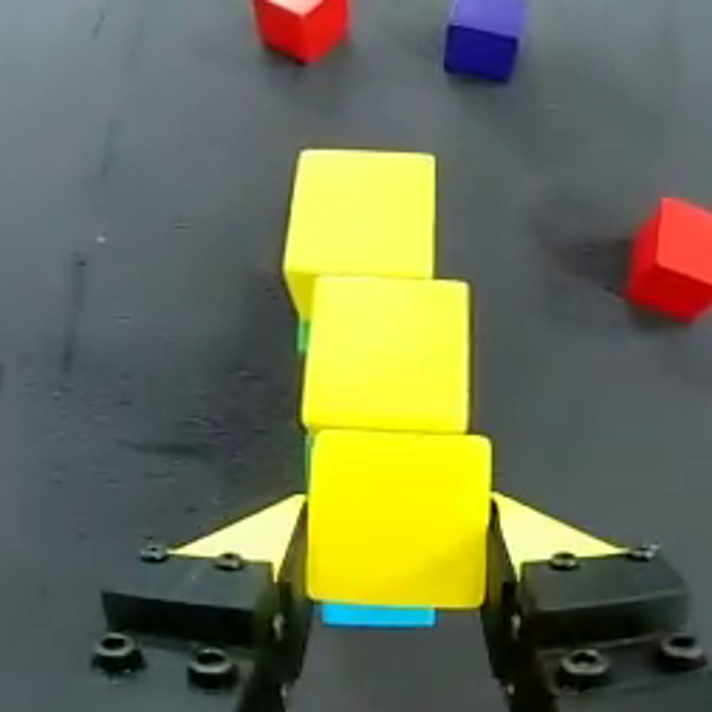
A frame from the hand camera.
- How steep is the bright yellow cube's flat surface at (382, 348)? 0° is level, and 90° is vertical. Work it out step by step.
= Normal (right, down, forward): [-0.03, -0.28, -0.96]
Up: [-0.04, -0.29, -0.96]
Result: 1°.
